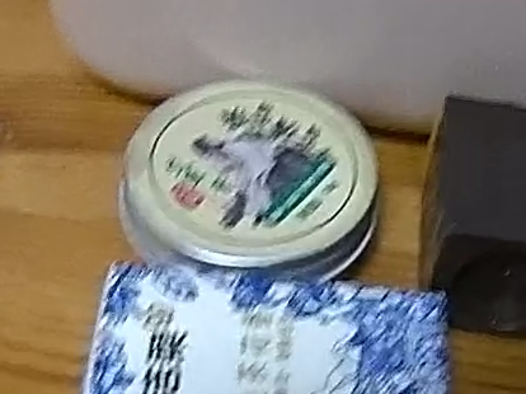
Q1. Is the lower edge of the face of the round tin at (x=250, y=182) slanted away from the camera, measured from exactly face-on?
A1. no

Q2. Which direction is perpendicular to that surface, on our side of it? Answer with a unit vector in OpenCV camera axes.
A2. (0.05, -0.65, -0.76)

